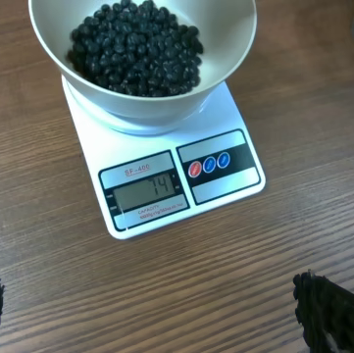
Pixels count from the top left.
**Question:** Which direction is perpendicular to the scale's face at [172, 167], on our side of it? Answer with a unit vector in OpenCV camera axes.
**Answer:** x=0.20, y=-0.19, z=-0.96

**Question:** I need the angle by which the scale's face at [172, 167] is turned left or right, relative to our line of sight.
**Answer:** right by 11 degrees

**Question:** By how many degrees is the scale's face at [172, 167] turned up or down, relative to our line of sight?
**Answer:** up by 13 degrees

